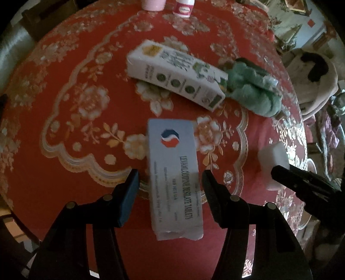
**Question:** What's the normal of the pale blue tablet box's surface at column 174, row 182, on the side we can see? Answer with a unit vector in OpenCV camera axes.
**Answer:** (0.17, -0.31, -0.94)

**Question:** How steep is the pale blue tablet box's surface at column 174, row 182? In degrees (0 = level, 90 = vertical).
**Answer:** 3°.

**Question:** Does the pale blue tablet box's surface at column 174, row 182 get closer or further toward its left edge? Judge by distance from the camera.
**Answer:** Closer.

